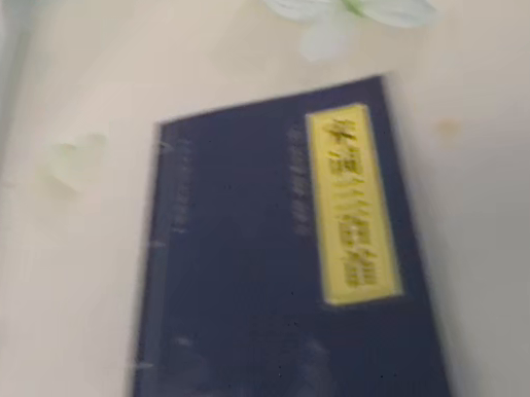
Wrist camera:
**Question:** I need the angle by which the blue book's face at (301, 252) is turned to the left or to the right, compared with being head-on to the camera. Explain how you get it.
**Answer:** Normal (right, down, forward): (-0.24, -0.58, -0.78)
Result: Left by 15 degrees

